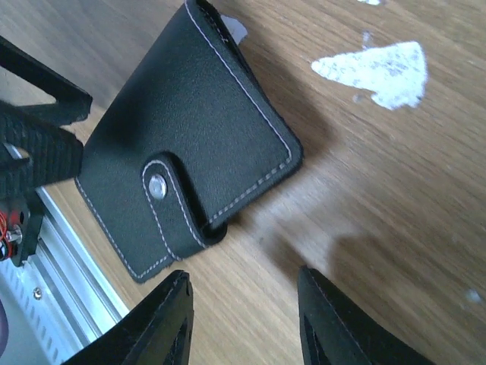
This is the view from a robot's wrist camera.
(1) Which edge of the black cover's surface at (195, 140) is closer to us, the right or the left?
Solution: Right
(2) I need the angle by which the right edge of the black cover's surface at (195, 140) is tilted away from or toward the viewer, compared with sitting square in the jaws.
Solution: Toward by 30°
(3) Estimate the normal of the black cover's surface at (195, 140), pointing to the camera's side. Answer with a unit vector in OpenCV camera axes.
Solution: x=-0.51, y=0.16, z=-0.85
